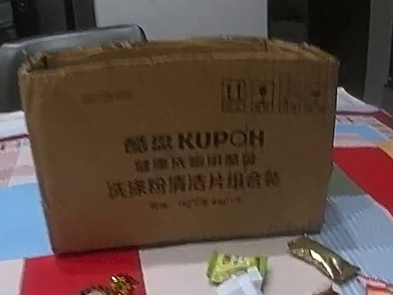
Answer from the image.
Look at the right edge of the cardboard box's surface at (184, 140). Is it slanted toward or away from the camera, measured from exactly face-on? Away
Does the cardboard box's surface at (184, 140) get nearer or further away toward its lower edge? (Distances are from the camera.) Further away
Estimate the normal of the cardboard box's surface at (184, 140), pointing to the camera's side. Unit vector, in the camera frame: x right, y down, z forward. (0.18, 0.35, -0.92)
